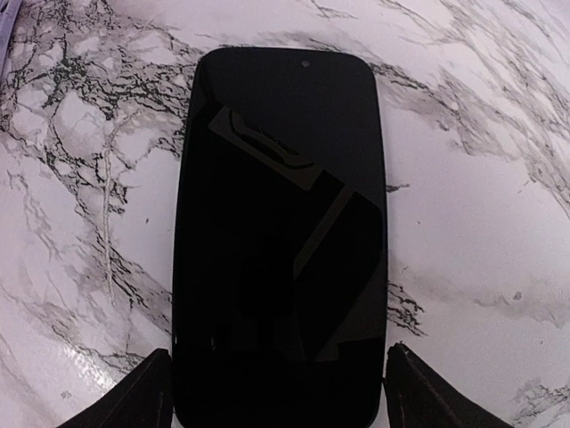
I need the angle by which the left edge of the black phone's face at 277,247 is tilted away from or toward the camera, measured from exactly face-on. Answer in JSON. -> {"direction": "toward", "degrees": 2}
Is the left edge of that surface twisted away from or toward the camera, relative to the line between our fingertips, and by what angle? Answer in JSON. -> {"direction": "toward", "degrees": 2}
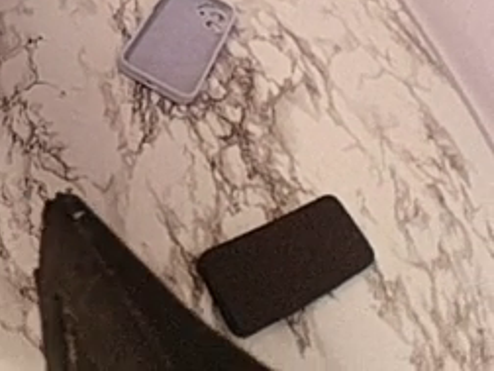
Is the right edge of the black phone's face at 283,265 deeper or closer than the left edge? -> deeper
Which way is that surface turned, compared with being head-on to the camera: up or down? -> up
